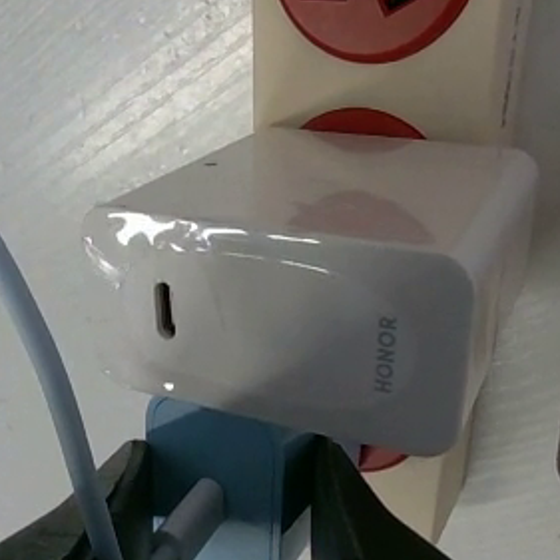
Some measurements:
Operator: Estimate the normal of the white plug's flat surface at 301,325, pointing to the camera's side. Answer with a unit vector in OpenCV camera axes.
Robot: x=-0.39, y=0.29, z=-0.87
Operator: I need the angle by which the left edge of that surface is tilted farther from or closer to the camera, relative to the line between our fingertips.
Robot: 24° farther from the camera
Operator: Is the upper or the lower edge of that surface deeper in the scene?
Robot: the lower edge
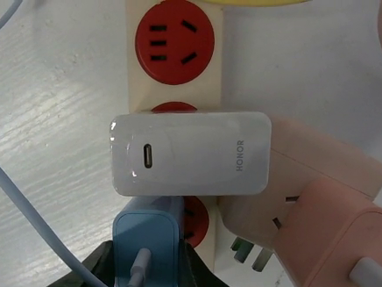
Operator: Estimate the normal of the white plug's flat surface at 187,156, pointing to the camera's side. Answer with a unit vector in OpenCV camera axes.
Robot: x=0.03, y=0.08, z=-1.00
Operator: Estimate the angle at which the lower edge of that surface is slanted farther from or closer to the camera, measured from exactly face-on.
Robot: 7° farther from the camera
